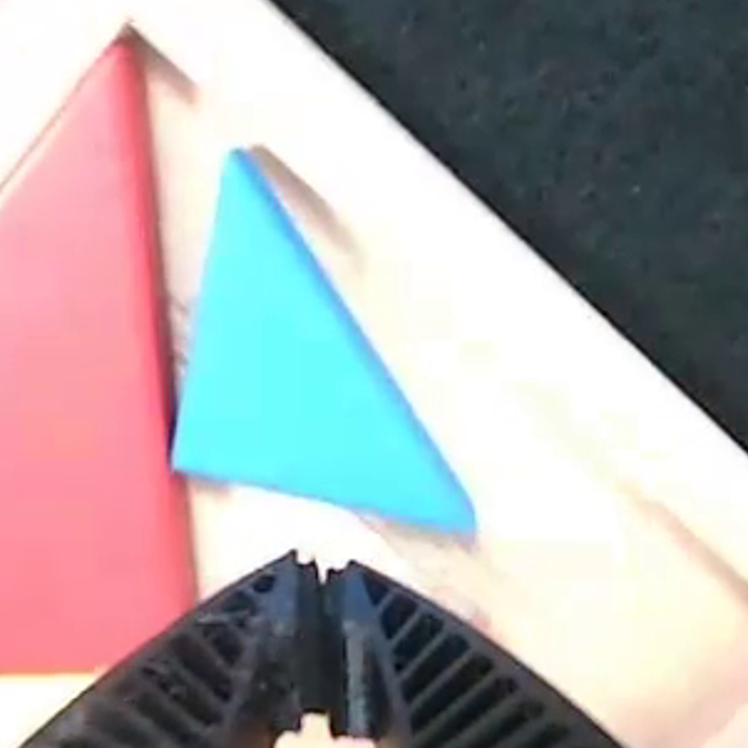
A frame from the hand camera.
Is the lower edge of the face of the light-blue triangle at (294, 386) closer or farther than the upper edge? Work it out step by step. Normal (right, down, forward): [-0.01, 0.29, -0.96]
Result: Farther.
